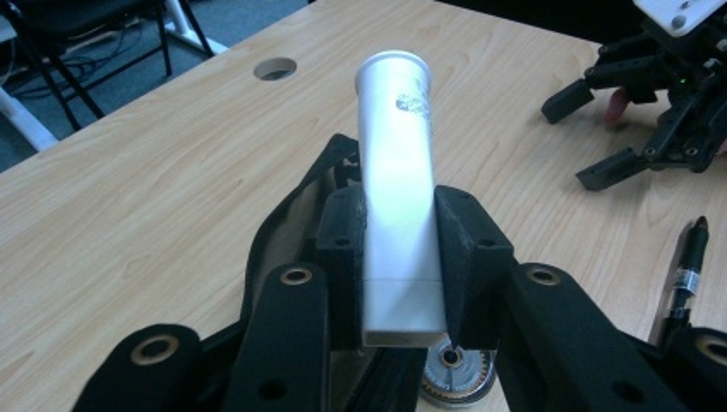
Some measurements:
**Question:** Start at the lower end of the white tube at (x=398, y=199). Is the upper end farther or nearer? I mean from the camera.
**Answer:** Farther.

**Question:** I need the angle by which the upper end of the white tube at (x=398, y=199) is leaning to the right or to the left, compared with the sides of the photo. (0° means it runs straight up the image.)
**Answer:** Left by 4 degrees.

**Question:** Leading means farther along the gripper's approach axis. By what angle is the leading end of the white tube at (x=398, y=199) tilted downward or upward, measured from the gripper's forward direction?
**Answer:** Up by 44 degrees.

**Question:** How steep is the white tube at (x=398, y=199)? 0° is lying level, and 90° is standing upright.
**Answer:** 11 degrees.

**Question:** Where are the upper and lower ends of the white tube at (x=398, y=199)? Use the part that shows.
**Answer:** (x=387, y=50) and (x=408, y=347)

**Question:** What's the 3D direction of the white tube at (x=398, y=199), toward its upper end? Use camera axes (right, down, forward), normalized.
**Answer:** x=-0.02, y=-0.88, z=0.47

